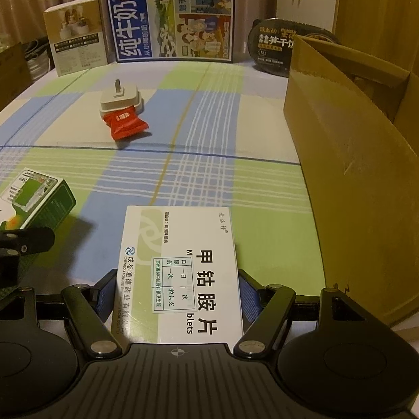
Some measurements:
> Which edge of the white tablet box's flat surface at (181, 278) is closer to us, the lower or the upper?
The lower edge.
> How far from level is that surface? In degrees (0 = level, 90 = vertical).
2 deg.
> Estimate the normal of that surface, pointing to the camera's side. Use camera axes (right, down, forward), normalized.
x=0.09, y=-0.62, z=-0.78
